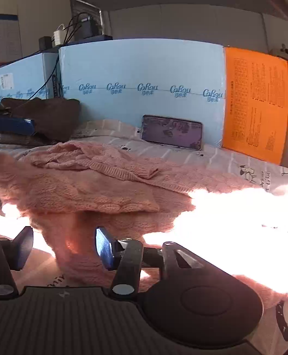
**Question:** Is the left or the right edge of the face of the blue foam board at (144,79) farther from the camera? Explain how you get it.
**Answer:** Normal (right, down, forward): x=-0.20, y=0.39, z=-0.90
Result: Left.

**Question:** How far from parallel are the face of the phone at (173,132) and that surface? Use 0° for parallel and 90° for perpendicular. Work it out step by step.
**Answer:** Normal (right, down, forward): x=-0.14, y=-0.09, z=-0.99
Other normal: x=-0.20, y=0.39, z=-0.90
Result: 28°.

